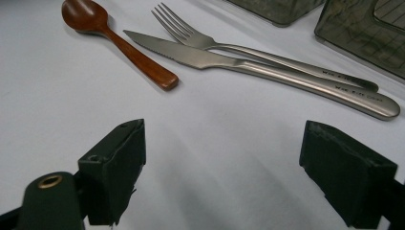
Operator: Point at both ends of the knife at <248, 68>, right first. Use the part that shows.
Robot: <403, 106> and <122, 38>
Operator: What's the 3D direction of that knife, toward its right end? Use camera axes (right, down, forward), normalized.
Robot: x=0.90, y=0.30, z=-0.31
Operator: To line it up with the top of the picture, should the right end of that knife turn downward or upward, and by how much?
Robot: turn it up by 14 deg
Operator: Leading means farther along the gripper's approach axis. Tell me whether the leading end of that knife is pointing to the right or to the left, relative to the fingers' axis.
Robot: left
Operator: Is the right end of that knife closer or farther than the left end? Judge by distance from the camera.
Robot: closer
